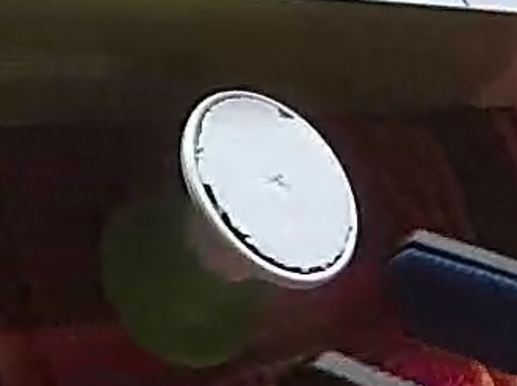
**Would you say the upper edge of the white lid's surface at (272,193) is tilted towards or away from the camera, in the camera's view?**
away

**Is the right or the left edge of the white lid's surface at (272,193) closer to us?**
left

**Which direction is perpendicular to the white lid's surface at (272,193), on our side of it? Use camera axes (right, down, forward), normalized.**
[0.56, -0.53, -0.63]

